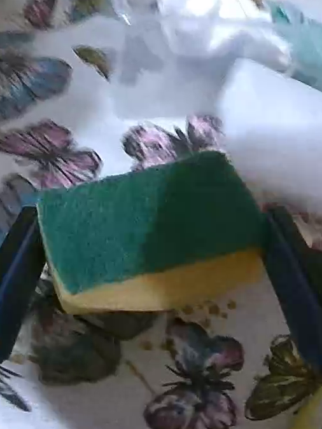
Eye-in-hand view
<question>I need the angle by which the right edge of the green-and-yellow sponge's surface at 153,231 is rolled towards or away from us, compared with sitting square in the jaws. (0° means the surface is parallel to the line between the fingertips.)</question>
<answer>away by 7 degrees</answer>
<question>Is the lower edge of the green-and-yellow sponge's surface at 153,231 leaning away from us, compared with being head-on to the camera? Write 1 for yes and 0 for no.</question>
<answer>0</answer>
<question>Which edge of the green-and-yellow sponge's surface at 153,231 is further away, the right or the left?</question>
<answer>right</answer>
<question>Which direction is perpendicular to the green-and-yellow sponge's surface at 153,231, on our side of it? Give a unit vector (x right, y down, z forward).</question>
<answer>x=0.15, y=-0.51, z=-0.85</answer>
